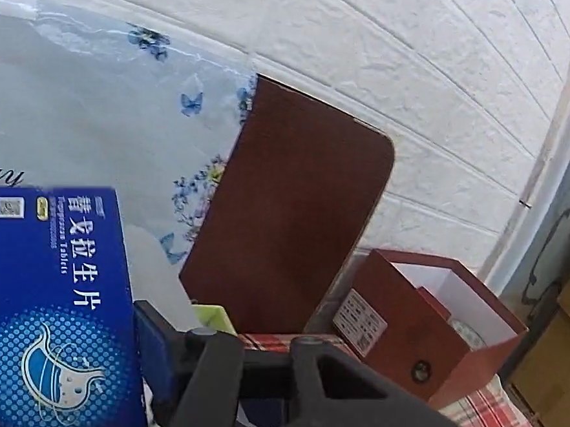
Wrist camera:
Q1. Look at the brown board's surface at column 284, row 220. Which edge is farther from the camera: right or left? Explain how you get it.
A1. Normal (right, down, forward): x=0.55, y=0.49, z=-0.67
Result: The right edge

